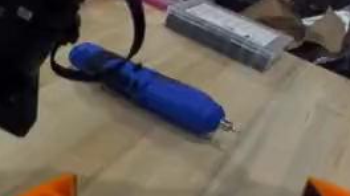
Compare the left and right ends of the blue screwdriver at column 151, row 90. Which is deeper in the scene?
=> Left.
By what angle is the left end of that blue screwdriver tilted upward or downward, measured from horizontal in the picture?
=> Up by 28 degrees.
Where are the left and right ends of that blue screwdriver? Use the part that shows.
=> column 72, row 48 and column 231, row 133
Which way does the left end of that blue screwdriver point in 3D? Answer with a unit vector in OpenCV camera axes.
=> x=-0.85, y=-0.46, z=0.27
